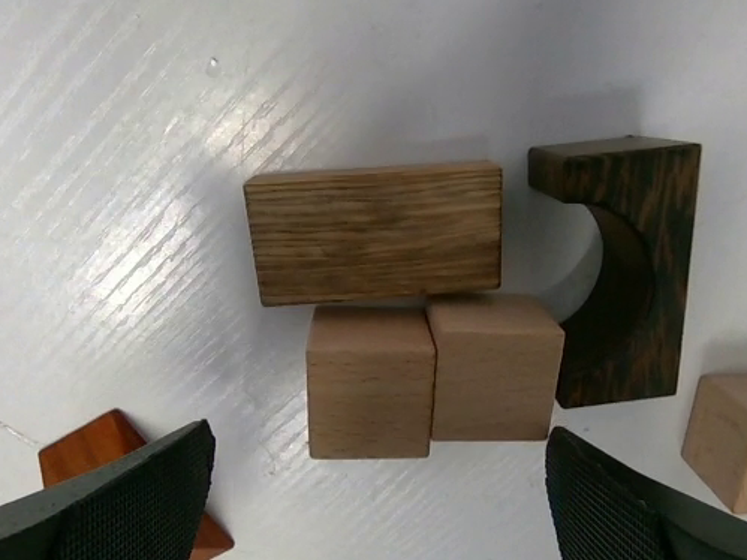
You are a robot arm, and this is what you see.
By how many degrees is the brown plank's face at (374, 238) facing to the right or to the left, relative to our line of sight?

Right by 3 deg.

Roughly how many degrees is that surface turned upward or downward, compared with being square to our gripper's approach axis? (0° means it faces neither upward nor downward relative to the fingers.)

Up by 27 deg.

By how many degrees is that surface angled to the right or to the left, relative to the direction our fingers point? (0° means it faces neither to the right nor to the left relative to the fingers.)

Right by 6 deg.

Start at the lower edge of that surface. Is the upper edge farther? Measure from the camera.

No.

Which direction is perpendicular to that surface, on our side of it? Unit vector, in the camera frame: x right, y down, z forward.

(0.04, 0.26, -0.96)

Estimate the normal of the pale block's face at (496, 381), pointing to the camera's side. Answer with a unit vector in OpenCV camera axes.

(-0.01, 0.21, -0.98)

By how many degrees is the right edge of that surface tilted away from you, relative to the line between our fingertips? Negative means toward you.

3

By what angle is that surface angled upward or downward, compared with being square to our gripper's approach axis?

Up by 31 deg.

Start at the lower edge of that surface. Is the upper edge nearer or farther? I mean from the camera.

Nearer.

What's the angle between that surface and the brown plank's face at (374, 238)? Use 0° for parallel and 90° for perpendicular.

4 deg.

